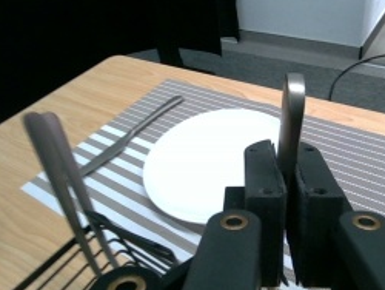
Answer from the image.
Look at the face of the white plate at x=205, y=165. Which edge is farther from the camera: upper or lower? the upper edge
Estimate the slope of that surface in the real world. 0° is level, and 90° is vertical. 2 degrees
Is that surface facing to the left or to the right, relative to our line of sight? left
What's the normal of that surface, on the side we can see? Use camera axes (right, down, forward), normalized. (-0.20, -0.74, -0.65)
